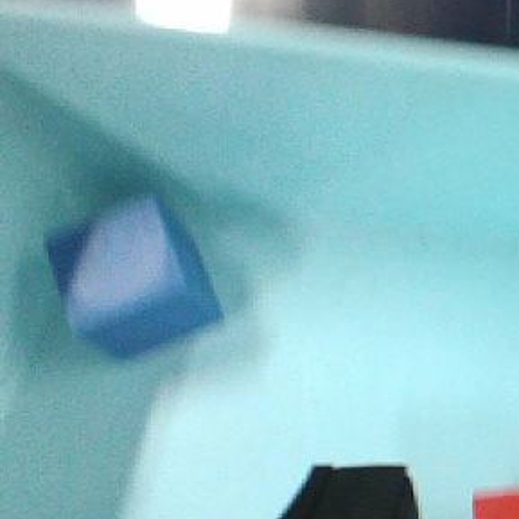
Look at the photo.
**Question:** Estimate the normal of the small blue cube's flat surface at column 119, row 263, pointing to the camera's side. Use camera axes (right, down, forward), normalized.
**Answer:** x=-0.29, y=-0.39, z=-0.88

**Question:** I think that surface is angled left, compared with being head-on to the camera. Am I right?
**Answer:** yep

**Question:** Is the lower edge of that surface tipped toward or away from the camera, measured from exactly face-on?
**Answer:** toward the camera

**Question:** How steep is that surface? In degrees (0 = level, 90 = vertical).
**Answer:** 3 degrees

